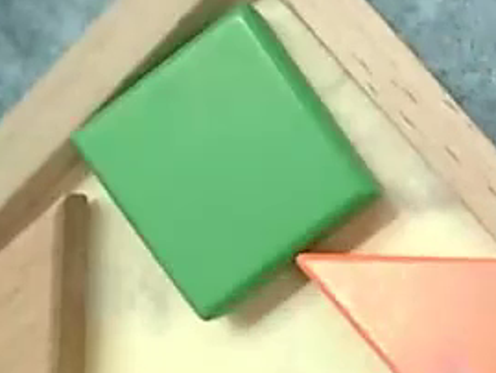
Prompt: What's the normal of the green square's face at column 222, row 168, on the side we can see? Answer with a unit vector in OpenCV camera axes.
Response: (-0.35, -0.02, -0.94)

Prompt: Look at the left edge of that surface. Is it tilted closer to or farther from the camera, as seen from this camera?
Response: Farther

